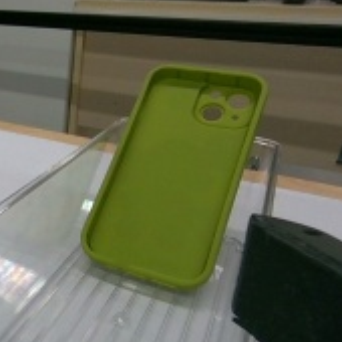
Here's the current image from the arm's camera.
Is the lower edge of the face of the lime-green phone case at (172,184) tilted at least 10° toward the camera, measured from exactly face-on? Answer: Yes.
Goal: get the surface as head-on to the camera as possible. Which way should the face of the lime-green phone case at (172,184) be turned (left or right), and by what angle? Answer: Turn it 3° left.
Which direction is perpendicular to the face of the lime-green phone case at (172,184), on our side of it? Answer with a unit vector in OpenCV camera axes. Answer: (0.03, -0.52, -0.85)
